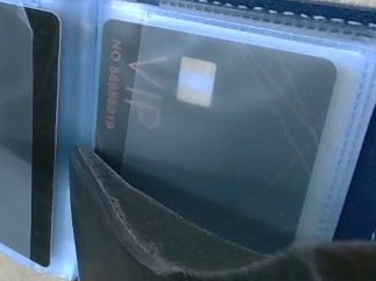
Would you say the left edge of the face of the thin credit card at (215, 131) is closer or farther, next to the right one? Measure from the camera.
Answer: farther
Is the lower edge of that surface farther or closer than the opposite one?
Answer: farther
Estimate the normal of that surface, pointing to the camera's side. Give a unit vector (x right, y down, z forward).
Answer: (-0.37, 0.35, -0.86)
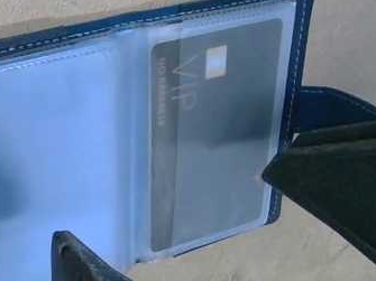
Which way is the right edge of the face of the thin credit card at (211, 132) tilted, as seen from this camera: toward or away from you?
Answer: away
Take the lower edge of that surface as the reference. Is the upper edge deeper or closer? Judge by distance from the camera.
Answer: closer
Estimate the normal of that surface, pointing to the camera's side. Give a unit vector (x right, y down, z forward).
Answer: (0.62, 0.35, -0.70)
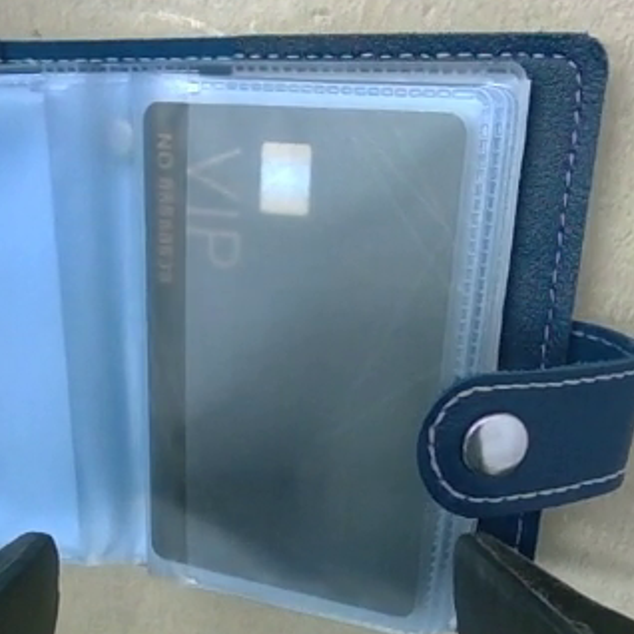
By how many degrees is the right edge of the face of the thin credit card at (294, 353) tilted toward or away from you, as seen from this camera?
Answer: toward by 17°
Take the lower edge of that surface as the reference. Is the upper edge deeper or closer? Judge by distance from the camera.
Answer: closer
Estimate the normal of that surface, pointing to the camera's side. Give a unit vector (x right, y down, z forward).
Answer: (-0.25, 0.21, -0.95)
